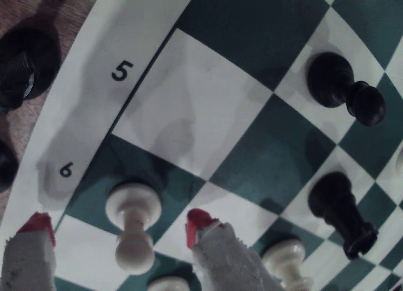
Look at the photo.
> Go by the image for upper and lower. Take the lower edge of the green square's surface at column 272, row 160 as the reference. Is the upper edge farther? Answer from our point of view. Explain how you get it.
Normal (right, down, forward): x=0.18, y=0.48, z=-0.86
Result: No.
